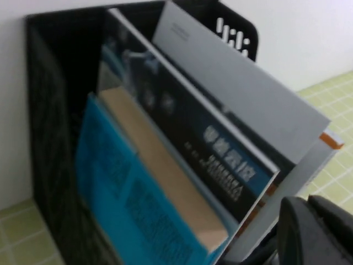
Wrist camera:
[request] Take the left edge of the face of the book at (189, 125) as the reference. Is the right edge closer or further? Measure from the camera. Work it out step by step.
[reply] Normal (right, down, forward): (-0.77, 0.11, -0.64)
Result: closer
